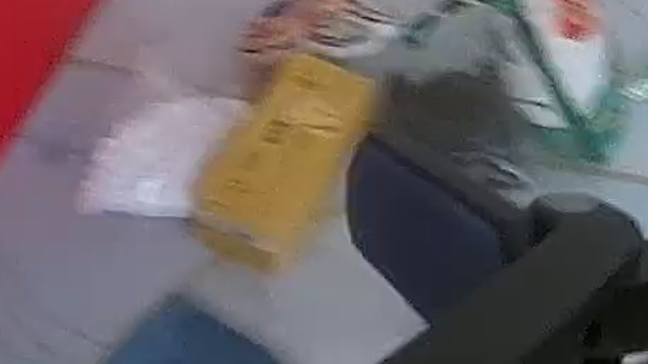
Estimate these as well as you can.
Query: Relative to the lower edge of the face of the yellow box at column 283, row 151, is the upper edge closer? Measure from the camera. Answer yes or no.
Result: no
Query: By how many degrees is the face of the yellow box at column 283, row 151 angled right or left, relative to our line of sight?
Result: right by 2°
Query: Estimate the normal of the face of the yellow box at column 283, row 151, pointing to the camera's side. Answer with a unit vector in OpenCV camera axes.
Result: (0.07, -0.45, -0.89)
